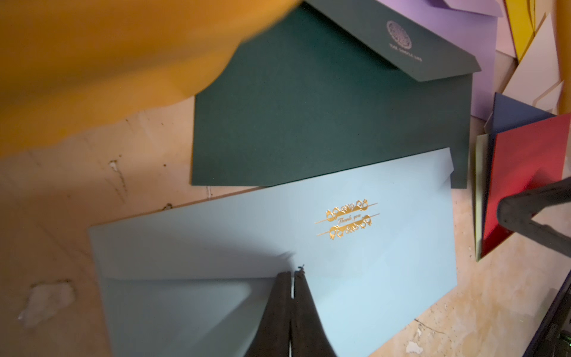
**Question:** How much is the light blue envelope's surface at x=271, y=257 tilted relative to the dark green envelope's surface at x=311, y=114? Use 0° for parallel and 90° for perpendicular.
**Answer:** 2 deg

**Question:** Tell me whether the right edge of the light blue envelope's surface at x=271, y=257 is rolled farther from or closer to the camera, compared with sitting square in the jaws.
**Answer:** farther

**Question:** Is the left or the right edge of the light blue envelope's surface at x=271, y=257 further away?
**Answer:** right

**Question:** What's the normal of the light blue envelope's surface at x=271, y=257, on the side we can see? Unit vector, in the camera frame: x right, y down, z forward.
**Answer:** (0.43, 0.06, -0.90)

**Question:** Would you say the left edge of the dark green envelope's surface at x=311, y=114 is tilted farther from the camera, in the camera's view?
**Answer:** nope

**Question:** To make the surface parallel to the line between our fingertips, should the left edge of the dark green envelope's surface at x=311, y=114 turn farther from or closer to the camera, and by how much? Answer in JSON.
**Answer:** {"turn": "farther", "degrees": 26}

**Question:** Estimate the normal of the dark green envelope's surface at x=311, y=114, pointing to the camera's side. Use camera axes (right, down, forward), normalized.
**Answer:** (0.43, 0.09, -0.90)

